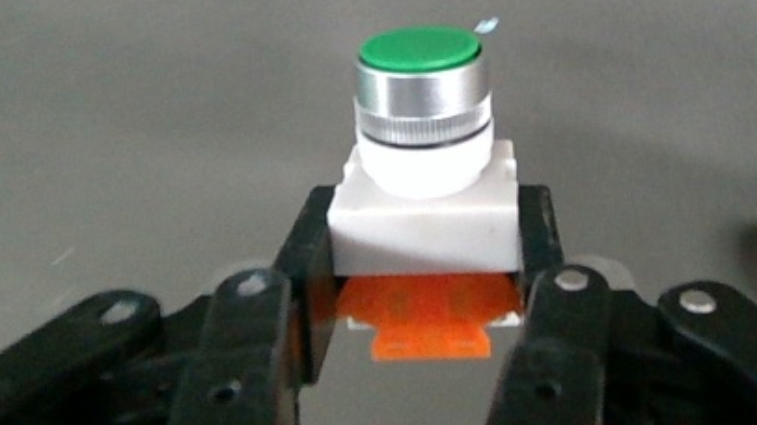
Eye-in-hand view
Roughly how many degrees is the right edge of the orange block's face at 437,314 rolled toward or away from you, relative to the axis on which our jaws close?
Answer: 7° toward.
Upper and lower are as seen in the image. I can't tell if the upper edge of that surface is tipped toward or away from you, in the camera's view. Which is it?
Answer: Away.
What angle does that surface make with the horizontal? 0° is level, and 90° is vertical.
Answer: 58°.
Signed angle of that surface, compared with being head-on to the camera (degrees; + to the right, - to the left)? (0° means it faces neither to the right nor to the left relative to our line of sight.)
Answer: -11
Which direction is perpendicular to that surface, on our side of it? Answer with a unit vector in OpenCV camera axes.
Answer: (-0.24, -0.46, -0.85)
